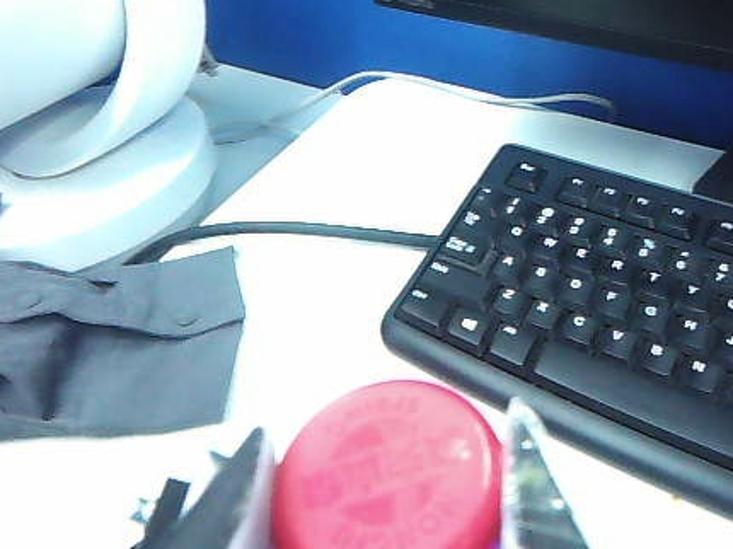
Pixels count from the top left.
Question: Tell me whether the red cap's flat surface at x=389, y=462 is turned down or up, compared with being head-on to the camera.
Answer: Up

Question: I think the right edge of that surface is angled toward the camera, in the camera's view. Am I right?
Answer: Yes

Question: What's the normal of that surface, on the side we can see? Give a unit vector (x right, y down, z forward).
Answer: x=-0.15, y=-0.70, z=-0.70

